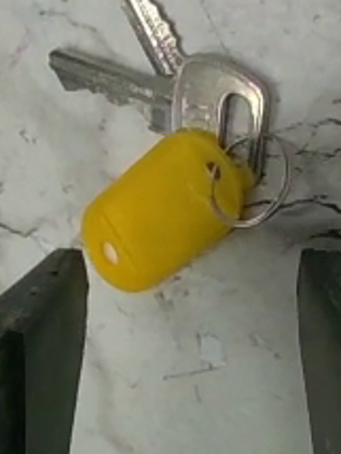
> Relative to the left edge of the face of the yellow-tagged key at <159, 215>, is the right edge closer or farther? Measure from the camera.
closer
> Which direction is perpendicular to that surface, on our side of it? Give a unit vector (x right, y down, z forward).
(-0.64, 0.31, -0.70)
